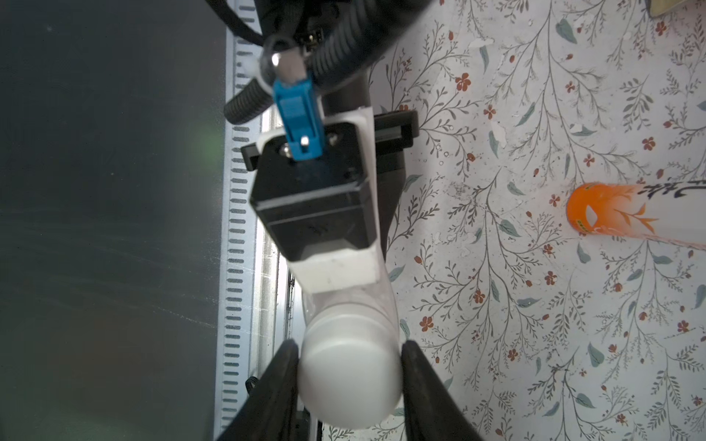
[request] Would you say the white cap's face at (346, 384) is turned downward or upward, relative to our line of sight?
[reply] Downward.
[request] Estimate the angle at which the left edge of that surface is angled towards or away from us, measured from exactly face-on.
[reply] 5 degrees away from us.
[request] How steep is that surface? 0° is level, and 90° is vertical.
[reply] 7 degrees.
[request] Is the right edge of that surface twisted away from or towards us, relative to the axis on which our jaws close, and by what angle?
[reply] 2 degrees towards us.
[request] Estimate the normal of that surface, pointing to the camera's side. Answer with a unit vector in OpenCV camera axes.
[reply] (-0.04, 0.18, -0.98)
